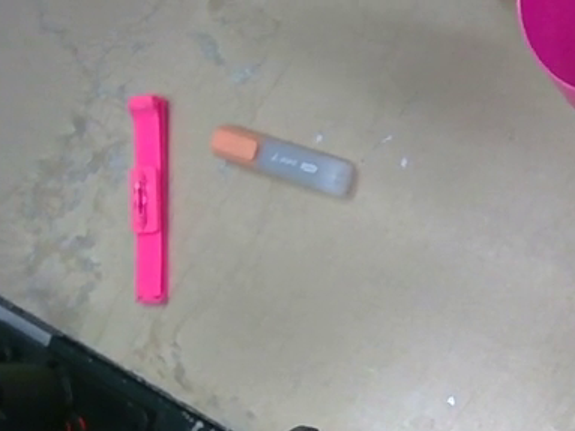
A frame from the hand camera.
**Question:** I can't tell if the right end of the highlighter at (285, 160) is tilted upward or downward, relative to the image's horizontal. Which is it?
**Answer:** downward

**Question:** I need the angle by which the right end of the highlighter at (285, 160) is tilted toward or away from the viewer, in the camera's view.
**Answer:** toward the viewer by 37°

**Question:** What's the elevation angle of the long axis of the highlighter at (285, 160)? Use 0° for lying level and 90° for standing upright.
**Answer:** 3°

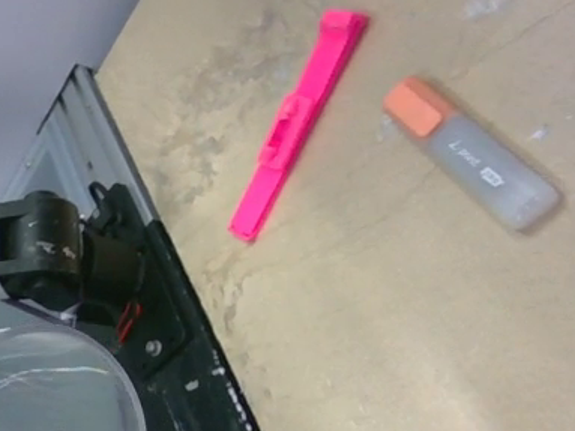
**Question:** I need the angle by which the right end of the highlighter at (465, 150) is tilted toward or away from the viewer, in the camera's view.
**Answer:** toward the viewer by 31°

